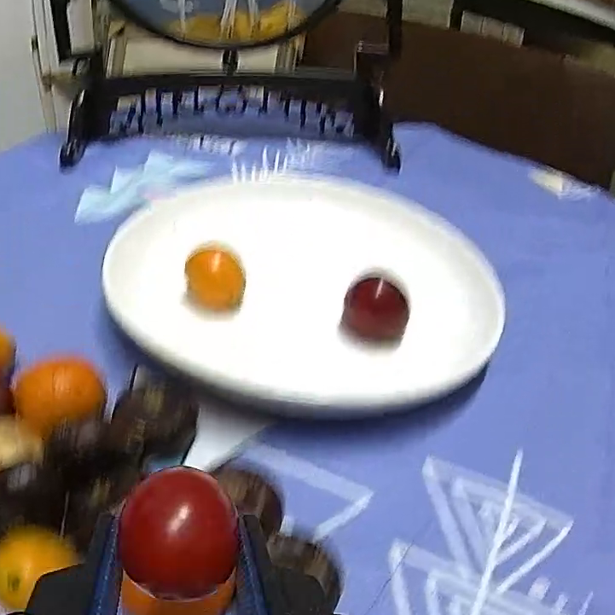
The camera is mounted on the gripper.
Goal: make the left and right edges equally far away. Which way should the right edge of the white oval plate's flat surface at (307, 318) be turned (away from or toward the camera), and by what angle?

turn it toward the camera by 9 degrees

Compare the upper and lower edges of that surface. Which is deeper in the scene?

upper

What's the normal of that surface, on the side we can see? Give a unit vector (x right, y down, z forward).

[0.09, -0.81, -0.58]

